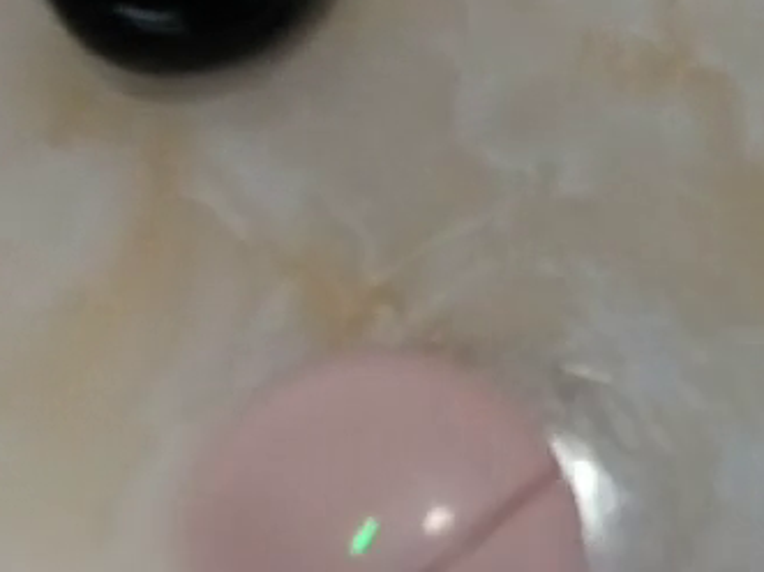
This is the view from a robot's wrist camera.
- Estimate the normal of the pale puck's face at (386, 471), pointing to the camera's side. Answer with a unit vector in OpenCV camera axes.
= [-0.13, -0.25, -0.96]
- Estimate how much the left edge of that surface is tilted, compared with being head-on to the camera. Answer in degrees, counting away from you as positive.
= 7
